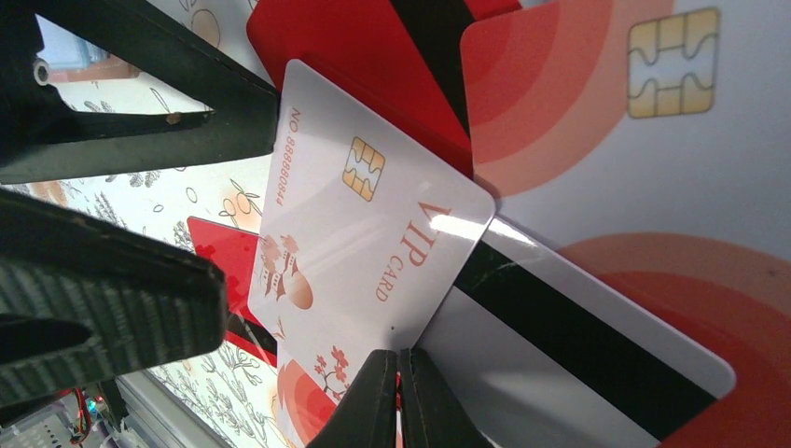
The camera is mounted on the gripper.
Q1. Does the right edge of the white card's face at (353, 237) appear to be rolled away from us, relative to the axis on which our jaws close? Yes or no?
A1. No.

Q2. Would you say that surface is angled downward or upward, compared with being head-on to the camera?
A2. Down.

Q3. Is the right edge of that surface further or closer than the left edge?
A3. Closer.

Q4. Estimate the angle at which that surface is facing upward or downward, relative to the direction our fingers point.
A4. 1 deg up.

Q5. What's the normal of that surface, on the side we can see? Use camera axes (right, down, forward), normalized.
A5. [-0.61, 0.33, -0.72]

